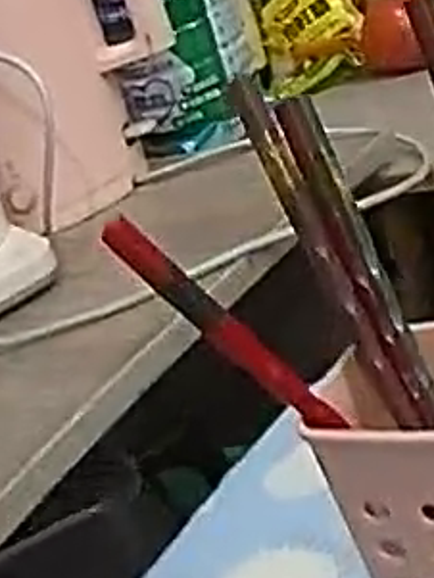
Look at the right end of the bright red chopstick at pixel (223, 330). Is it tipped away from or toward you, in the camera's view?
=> away
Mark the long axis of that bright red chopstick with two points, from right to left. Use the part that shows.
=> (344, 435) and (106, 223)
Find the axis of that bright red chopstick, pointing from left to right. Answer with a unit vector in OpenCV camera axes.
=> x=0.72, y=0.63, z=0.30
